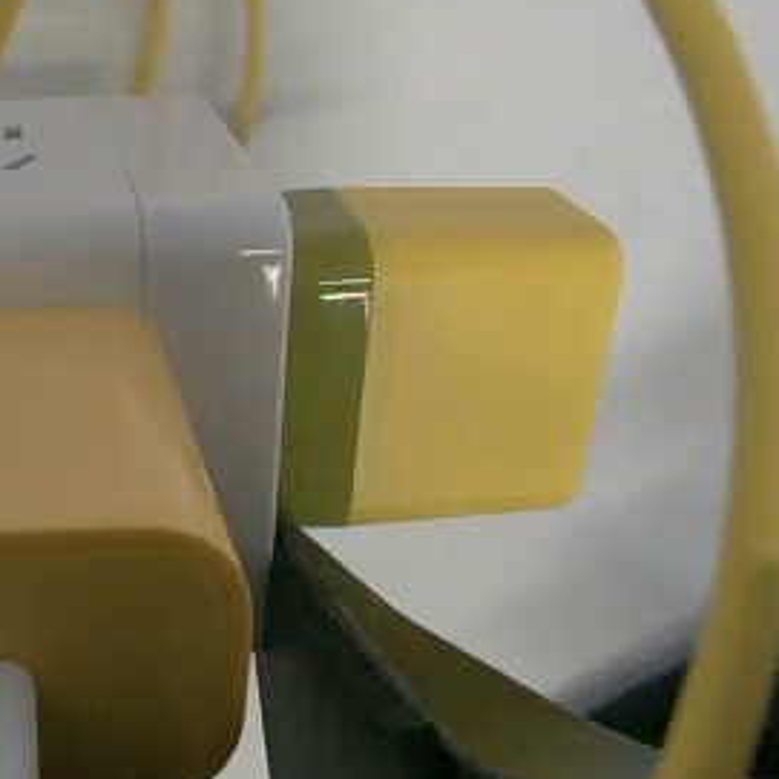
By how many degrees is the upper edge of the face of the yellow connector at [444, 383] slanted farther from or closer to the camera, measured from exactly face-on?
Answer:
closer by 29 degrees
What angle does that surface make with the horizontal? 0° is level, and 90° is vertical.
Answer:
23 degrees
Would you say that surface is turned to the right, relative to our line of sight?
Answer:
yes
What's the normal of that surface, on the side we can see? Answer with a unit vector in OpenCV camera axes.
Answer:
[0.35, 0.44, -0.82]
